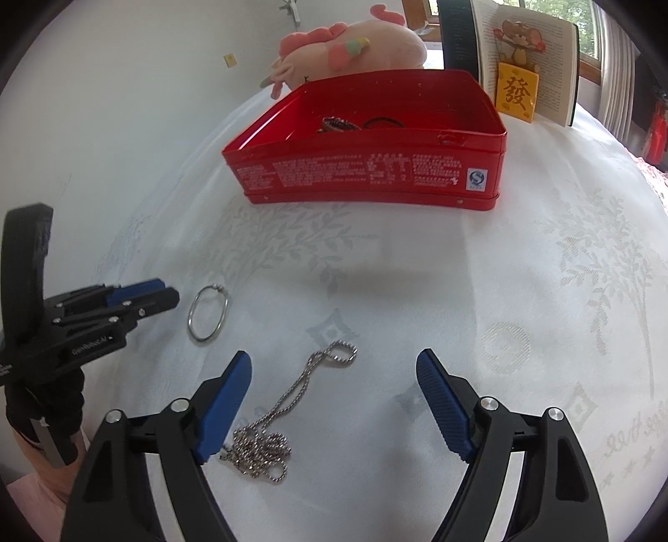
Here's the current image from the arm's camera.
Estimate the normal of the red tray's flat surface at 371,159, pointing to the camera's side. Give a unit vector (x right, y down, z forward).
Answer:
(-0.30, 0.81, -0.51)
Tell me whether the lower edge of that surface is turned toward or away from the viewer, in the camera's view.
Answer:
Away from the viewer.
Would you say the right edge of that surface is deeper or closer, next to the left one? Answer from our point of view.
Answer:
Closer.
